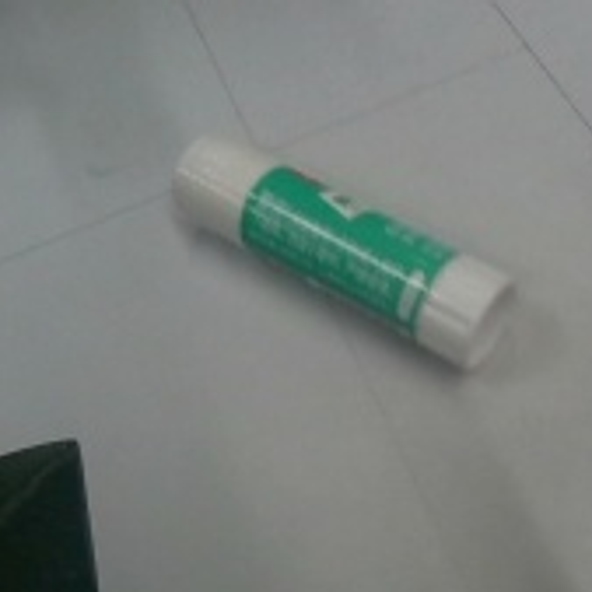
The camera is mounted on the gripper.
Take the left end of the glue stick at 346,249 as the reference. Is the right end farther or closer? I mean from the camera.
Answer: closer
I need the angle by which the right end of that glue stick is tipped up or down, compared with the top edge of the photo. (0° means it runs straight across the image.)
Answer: down by 27°
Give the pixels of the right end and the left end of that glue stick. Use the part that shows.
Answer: 502,329 and 179,164
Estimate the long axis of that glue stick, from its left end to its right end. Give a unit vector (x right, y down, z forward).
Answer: (0.77, 0.42, -0.48)
